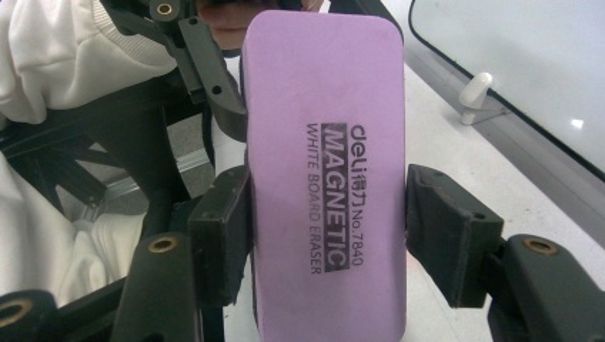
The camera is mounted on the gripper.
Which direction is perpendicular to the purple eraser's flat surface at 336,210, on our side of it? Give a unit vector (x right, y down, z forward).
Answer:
[0.18, 0.03, -0.98]
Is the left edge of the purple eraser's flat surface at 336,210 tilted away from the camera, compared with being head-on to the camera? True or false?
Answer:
False.
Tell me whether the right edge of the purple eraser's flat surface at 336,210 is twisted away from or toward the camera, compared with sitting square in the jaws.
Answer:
Away.
